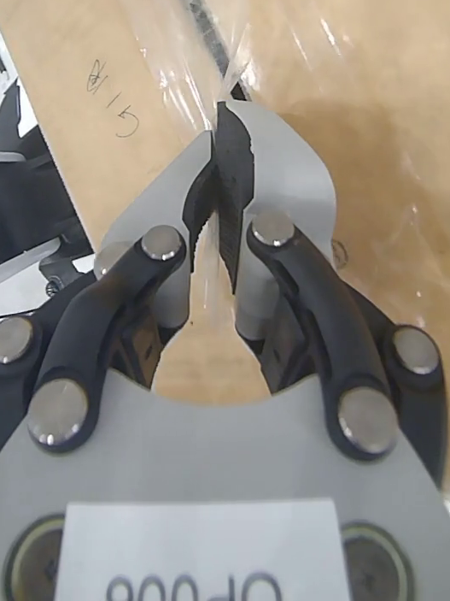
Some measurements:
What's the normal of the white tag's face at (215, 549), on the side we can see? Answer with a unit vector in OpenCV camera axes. x=0.03, y=-0.42, z=-0.91
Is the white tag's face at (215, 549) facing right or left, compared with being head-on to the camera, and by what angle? right by 1°
